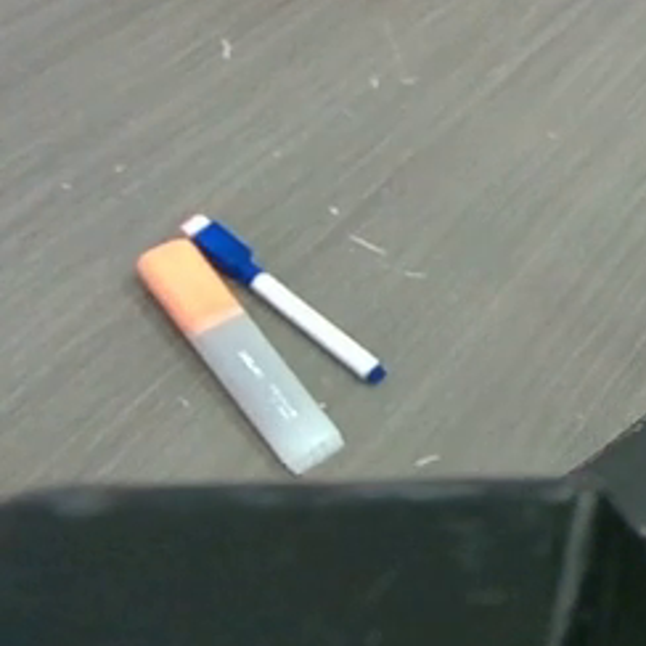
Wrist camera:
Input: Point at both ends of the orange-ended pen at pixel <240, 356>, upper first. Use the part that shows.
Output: <155, 246> and <321, 461>
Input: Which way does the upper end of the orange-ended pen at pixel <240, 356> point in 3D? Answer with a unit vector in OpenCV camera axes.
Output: x=-0.55, y=-0.76, z=0.34
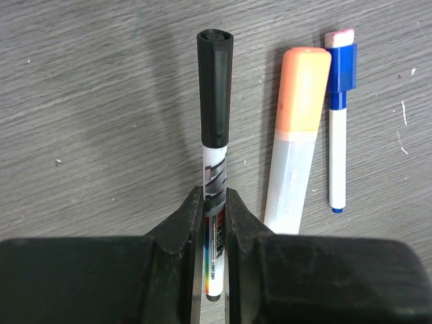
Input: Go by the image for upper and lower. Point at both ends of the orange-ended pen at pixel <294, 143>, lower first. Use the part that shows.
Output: <279, 233> and <310, 47>
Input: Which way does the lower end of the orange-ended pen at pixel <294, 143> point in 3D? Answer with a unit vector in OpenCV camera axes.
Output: x=-0.04, y=0.92, z=0.40
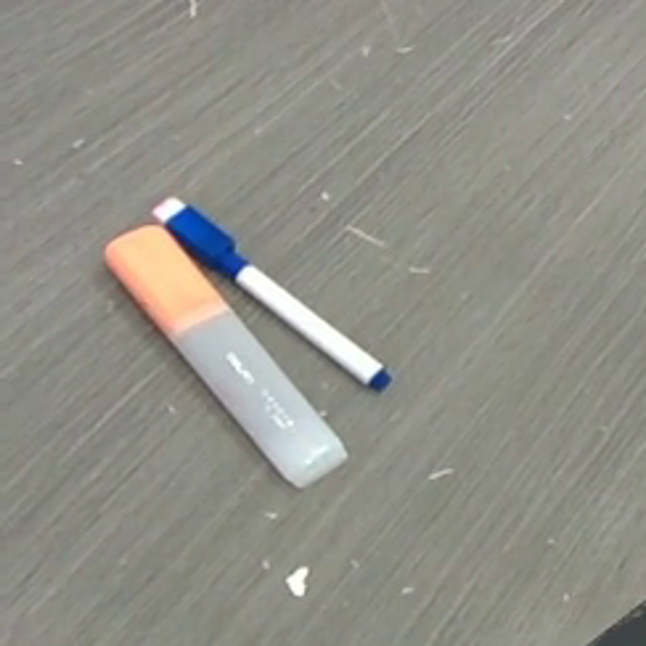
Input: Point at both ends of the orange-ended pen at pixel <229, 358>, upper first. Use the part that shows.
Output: <126, 233> and <324, 473>
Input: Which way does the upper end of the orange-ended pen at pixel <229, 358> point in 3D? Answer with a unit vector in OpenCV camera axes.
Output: x=-0.56, y=-0.75, z=0.34
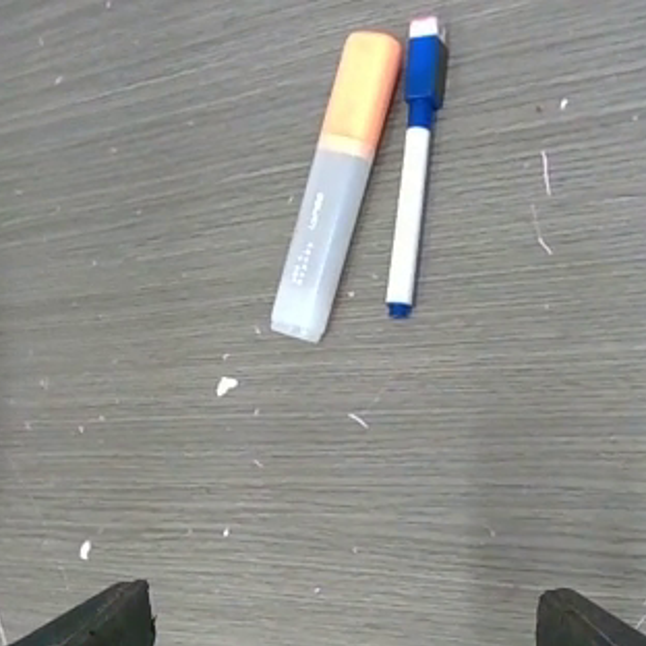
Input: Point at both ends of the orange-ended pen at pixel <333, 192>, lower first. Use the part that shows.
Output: <293, 336> and <379, 31>
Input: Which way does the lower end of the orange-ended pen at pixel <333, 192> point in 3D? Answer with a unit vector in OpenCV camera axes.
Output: x=-0.28, y=0.96, z=-0.03
